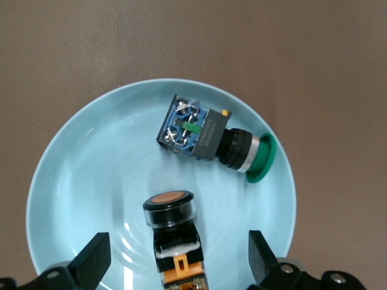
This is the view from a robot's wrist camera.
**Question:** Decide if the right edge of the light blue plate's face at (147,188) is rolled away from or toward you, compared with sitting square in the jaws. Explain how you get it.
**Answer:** Normal (right, down, forward): (0.19, 0.00, -0.98)
Line between the fingertips: (1.00, -0.02, -0.01)
Result: Away from me

